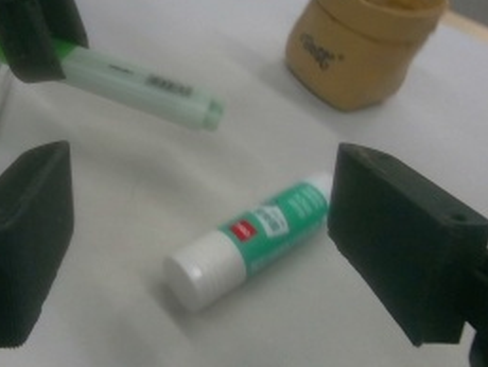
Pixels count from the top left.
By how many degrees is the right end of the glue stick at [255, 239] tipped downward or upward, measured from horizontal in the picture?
Up by 35 deg

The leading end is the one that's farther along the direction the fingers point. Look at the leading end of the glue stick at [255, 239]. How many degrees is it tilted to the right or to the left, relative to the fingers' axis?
Right by 56 deg

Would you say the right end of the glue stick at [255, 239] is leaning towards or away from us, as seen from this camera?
Away

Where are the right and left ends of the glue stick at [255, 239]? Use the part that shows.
[335, 183] and [175, 294]

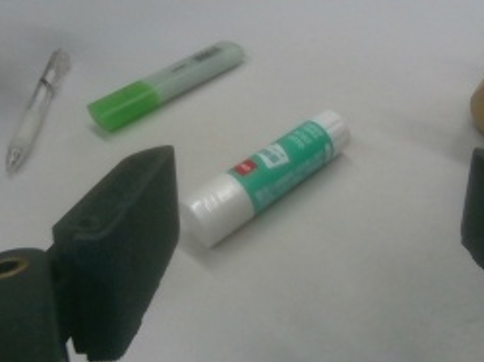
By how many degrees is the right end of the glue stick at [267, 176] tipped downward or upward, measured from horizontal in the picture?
Up by 35 deg

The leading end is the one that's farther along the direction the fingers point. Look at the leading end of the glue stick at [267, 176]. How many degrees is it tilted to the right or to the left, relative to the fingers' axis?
Right by 51 deg

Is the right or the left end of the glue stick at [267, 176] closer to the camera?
Left

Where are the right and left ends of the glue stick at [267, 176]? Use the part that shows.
[344, 123] and [188, 231]

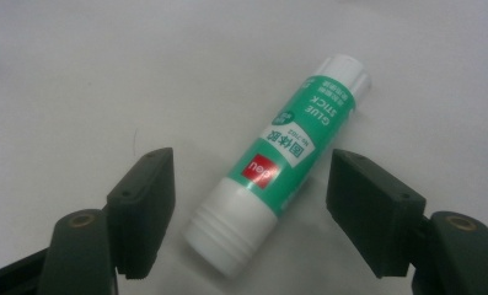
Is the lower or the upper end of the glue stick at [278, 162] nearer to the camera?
Lower

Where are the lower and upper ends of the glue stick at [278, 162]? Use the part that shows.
[203, 257] and [357, 61]

